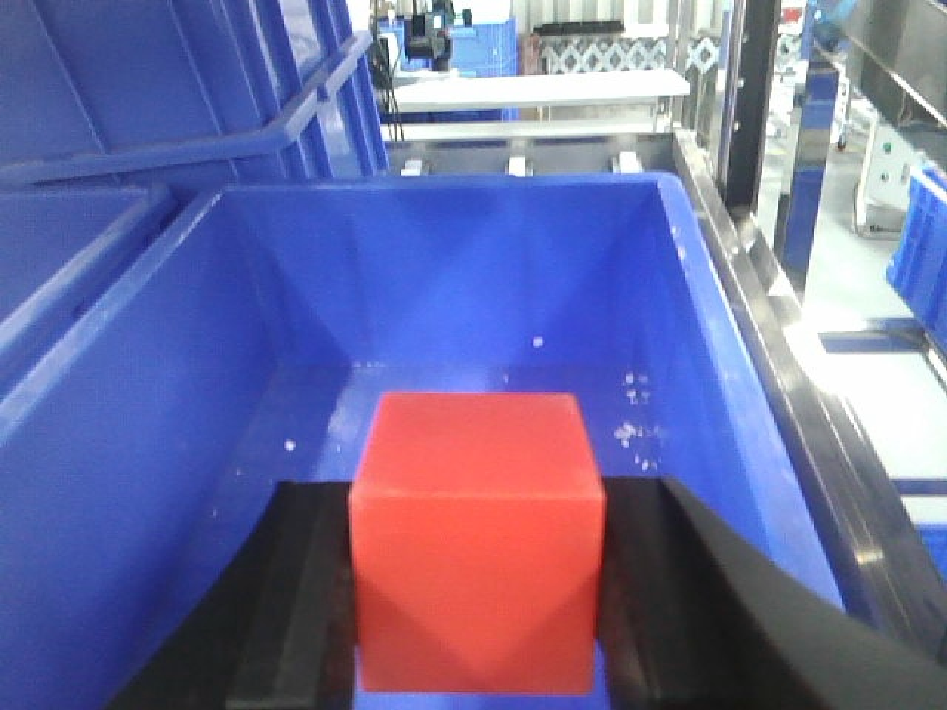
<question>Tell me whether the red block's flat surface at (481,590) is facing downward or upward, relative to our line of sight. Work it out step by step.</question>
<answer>Normal (right, down, forward): (0.02, 0.41, -0.91)
Result: down</answer>
